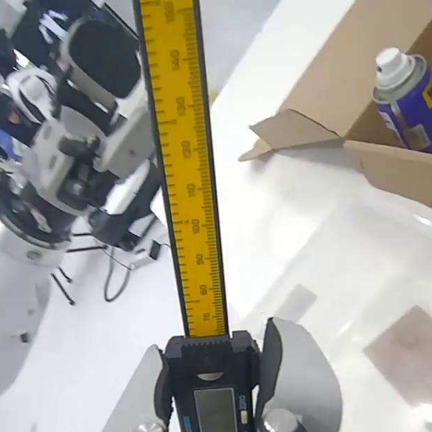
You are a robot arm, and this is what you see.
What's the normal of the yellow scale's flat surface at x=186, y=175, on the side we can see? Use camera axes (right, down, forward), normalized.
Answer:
(0.02, 0.15, -0.99)
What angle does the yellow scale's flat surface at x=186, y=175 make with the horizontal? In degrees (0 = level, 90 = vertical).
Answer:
68 deg.
